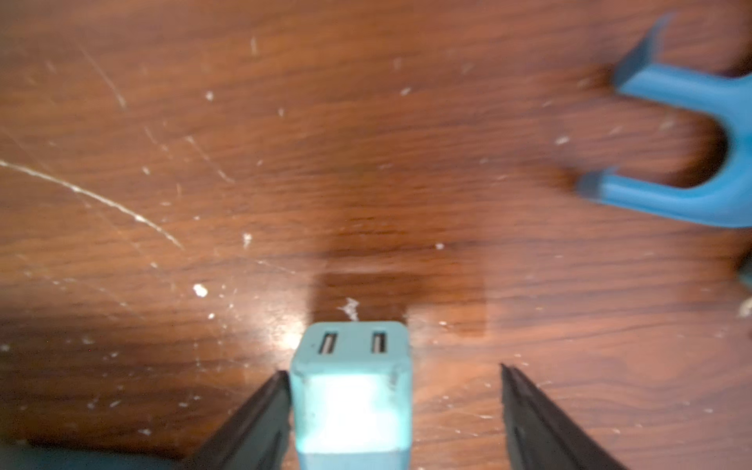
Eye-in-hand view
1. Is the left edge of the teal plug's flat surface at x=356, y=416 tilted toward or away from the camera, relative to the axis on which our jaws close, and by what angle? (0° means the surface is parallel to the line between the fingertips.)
Toward by 3°.
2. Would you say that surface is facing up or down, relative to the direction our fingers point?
Up.
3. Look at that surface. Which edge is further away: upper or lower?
Lower.
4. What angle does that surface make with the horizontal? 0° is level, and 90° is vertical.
9°.
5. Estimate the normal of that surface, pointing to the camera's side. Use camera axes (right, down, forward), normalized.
x=0.03, y=0.16, z=-0.99
